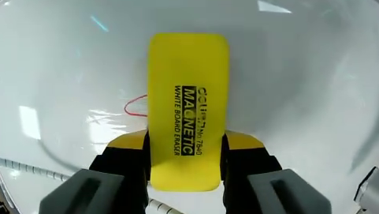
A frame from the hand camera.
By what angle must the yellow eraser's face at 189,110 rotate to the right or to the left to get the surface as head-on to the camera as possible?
Turn it 3 degrees to the left
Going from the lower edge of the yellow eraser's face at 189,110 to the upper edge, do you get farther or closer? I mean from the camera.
Closer
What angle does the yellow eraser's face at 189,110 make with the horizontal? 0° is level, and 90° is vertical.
3 degrees
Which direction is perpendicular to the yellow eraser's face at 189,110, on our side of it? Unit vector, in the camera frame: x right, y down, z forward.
x=0.06, y=0.21, z=-0.98
